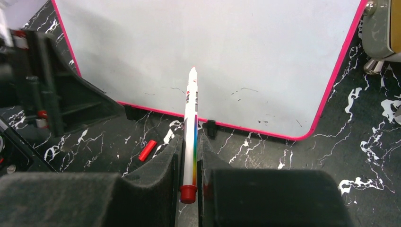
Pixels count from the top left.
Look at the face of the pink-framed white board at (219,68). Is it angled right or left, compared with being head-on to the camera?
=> left
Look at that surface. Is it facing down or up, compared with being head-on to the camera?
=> down
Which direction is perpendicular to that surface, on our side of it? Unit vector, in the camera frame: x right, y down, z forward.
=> x=-0.31, y=0.53, z=-0.79
